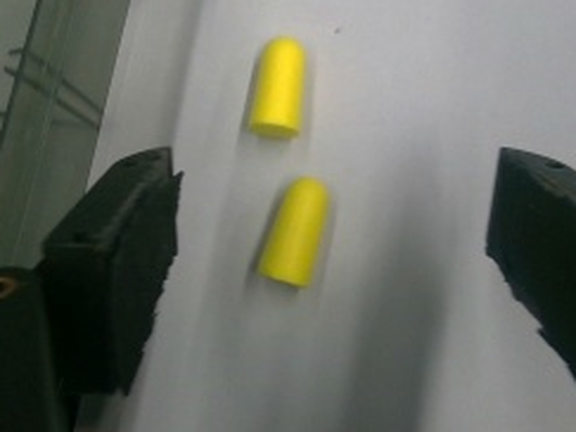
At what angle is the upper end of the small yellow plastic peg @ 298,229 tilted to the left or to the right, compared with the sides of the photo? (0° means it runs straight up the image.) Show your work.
Ends: upper 314,178; lower 282,280
Result: right by 17 degrees
